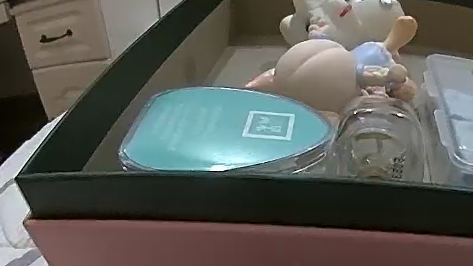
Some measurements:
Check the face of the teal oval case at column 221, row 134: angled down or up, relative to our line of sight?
up
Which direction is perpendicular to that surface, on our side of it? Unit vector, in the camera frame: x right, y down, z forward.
[-0.04, -0.82, -0.57]
